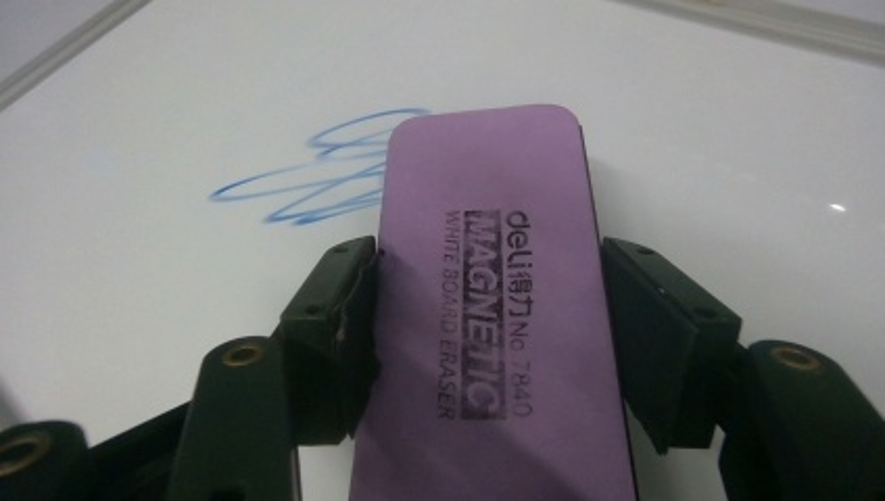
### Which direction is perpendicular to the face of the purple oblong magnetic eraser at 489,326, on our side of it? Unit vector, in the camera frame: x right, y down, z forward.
(-0.16, -0.42, -0.89)

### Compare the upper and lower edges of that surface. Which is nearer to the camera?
lower

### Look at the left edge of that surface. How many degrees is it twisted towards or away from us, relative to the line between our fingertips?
away by 10°

